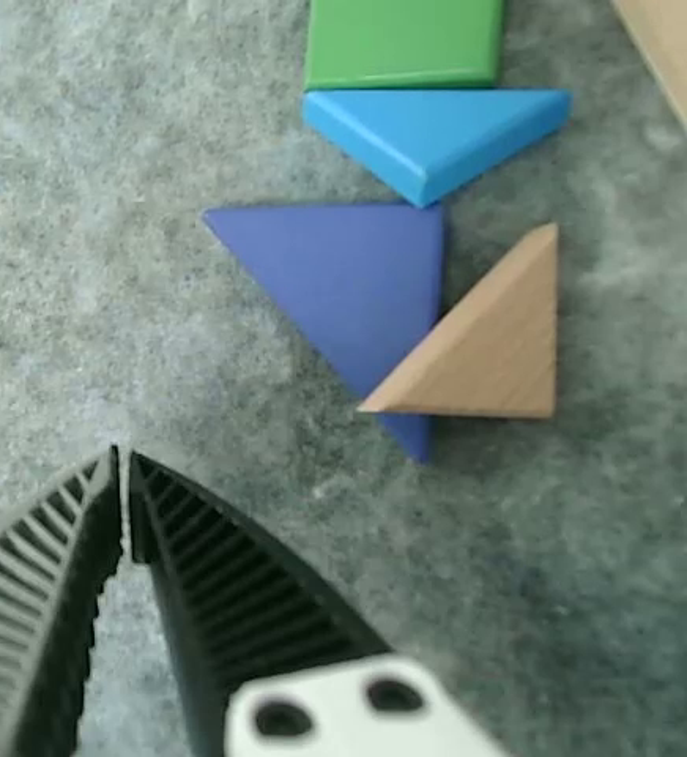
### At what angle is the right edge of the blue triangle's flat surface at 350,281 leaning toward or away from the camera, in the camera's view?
3° toward the camera

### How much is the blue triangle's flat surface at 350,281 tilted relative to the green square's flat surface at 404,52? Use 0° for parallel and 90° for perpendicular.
3°

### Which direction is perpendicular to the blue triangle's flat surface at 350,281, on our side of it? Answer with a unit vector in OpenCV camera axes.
(-0.06, -0.07, -1.00)

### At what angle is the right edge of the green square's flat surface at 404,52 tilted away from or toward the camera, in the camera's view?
0°

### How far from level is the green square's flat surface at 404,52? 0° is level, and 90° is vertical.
3°

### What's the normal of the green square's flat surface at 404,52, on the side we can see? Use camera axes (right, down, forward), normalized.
(-0.05, -0.02, -1.00)

